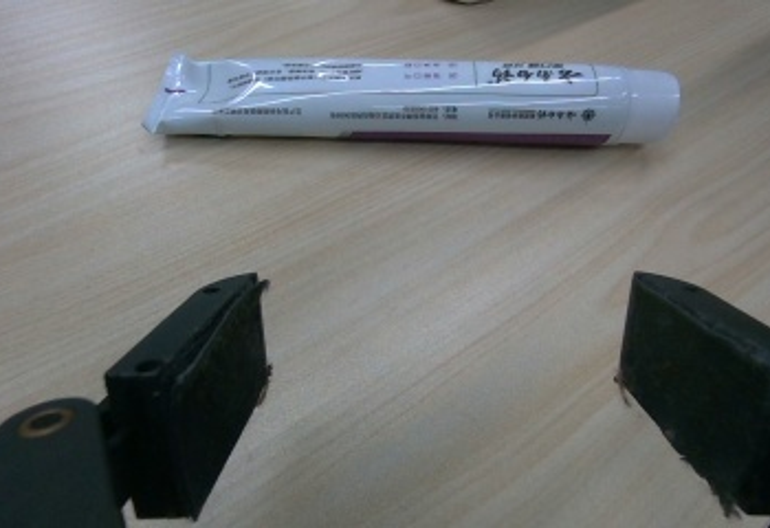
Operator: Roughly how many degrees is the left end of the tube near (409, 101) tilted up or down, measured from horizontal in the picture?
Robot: 1 degree up.
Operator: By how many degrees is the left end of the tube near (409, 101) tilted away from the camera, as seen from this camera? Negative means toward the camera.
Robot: 1
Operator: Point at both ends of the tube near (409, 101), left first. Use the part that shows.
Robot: (137, 96) and (679, 108)
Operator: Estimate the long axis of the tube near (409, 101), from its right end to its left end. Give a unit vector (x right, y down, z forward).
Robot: [-1.00, -0.03, 0.06]
